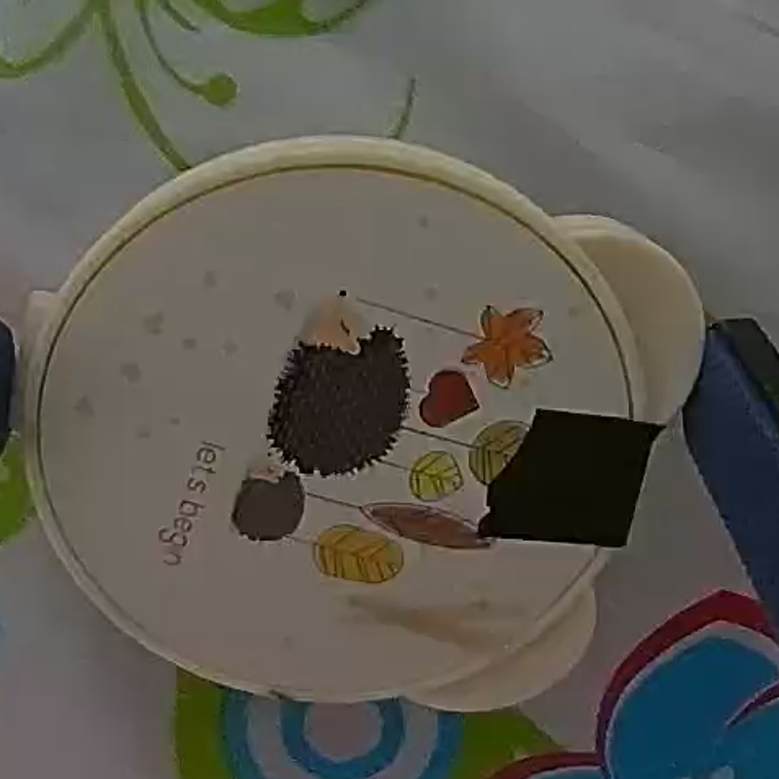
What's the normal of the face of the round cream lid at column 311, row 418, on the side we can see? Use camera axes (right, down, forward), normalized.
(0.06, 0.33, -0.94)

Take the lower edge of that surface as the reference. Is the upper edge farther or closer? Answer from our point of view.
closer

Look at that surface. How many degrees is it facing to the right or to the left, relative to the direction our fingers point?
0 deg

